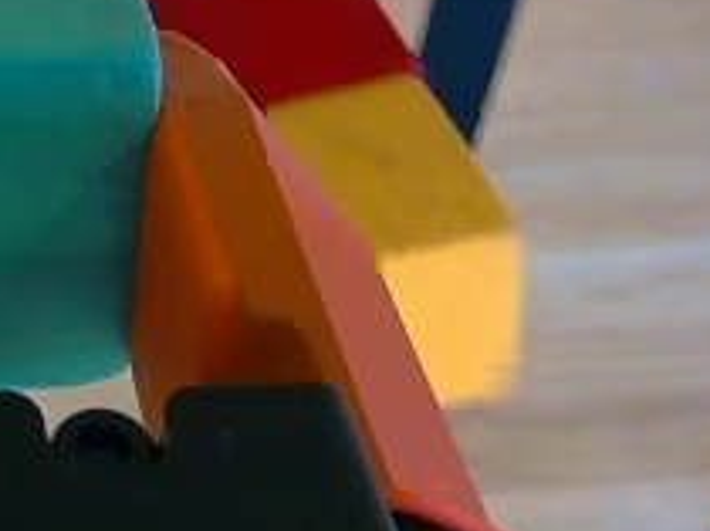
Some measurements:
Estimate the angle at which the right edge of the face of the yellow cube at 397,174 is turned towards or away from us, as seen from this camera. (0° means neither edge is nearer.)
away by 7°
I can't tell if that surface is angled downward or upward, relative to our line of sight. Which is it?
up
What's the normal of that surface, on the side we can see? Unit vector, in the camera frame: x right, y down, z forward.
[0.08, -0.64, -0.77]
